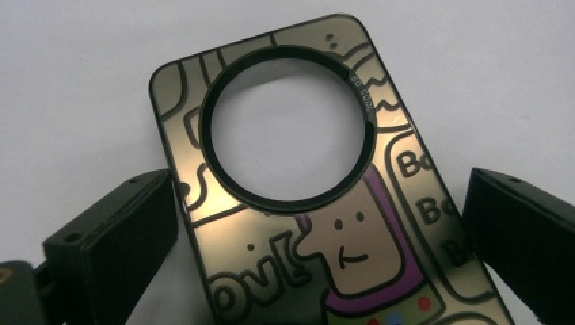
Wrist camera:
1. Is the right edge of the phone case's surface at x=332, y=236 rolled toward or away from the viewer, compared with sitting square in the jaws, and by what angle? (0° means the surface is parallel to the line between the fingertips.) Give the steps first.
Normal (right, down, forward): x=0.01, y=-0.23, z=-0.97
Line between the fingertips: x=1.00, y=0.00, z=0.00
Result: 0°
